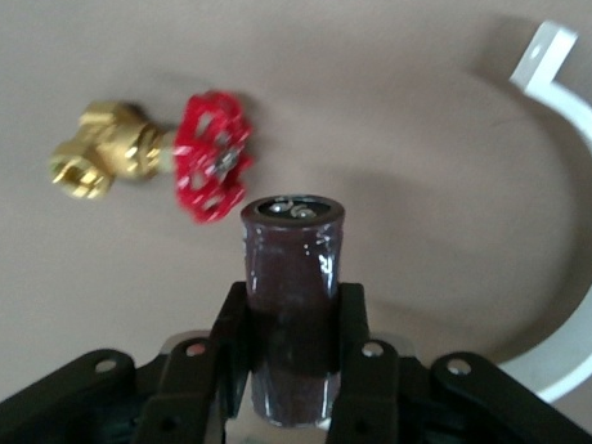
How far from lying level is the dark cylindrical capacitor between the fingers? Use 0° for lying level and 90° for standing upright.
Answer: 6 degrees
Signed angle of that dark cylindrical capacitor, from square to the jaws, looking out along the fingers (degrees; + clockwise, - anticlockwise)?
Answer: 2
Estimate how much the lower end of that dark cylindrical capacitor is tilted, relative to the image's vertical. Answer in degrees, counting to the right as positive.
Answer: -1
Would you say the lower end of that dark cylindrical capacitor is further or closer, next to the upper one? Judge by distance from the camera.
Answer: Further
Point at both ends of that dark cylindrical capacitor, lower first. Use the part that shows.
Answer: column 293, row 426 and column 296, row 195
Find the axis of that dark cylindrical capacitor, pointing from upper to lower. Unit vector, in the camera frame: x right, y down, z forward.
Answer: [-0.01, 0.95, 0.31]
